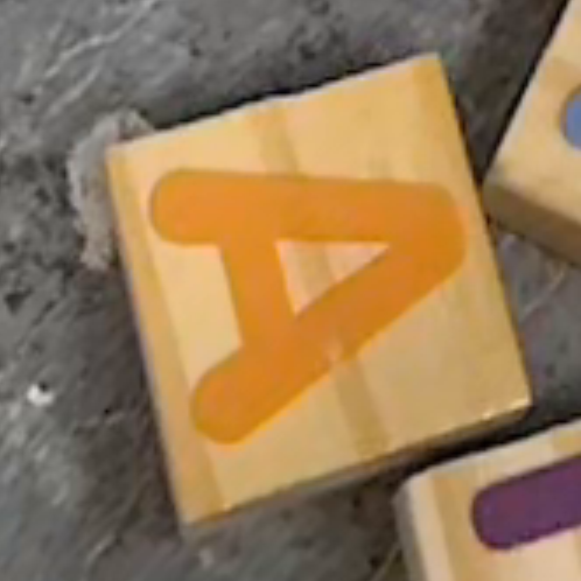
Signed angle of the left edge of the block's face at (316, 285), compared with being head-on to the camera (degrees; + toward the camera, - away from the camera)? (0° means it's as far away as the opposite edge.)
2
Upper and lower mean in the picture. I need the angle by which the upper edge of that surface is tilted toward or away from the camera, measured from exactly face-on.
Away by 11 deg.
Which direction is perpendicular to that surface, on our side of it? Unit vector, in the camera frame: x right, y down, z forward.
x=0.03, y=-0.19, z=-0.98
